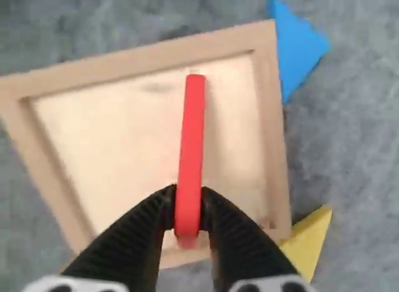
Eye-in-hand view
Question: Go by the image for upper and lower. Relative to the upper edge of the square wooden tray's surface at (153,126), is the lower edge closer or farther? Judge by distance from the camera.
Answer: farther

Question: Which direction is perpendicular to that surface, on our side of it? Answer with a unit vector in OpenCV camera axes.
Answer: x=0.19, y=0.38, z=-0.90

